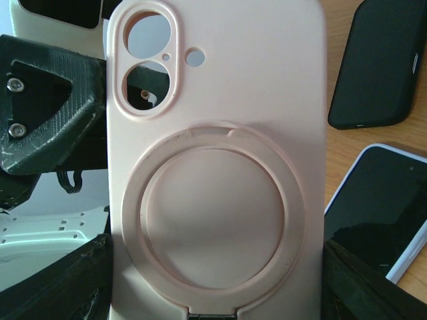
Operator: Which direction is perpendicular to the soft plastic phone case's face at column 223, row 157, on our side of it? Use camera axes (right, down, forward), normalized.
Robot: [-0.12, -0.02, -0.99]
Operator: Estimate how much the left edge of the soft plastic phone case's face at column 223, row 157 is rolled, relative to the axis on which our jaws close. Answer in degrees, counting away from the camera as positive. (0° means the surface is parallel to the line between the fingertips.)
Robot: 6
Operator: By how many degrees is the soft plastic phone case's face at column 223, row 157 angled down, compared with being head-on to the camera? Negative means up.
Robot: -2
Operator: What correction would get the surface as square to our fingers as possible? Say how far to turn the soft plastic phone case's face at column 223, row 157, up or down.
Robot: Turn it down by 29°
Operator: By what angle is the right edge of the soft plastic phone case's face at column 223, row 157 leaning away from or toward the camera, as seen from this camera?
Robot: Toward by 5°
